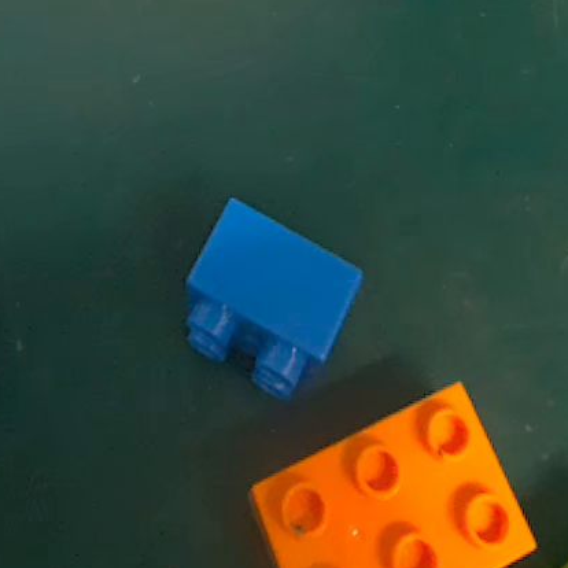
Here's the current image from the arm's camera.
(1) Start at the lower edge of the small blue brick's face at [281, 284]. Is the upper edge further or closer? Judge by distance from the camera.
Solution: further
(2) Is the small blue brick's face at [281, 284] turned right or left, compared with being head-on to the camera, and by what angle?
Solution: right by 5°
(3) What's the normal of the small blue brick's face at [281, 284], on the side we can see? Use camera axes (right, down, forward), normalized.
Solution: (0.08, -0.20, -0.98)
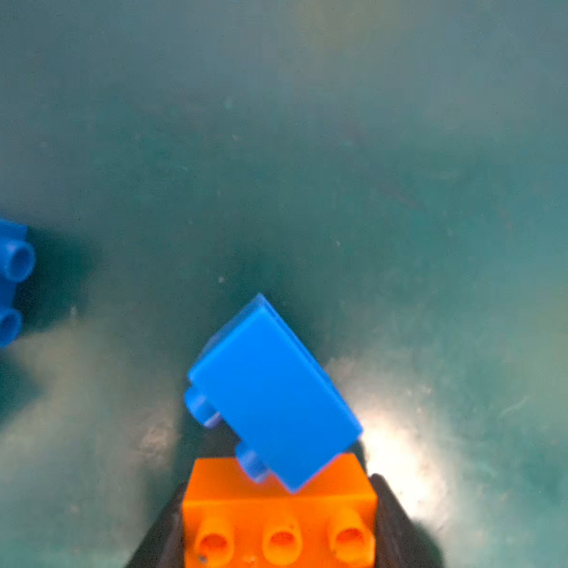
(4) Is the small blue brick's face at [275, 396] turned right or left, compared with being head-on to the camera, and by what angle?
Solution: right by 4°
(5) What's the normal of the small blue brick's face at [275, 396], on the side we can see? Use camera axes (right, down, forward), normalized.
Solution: (0.09, 0.04, -1.00)
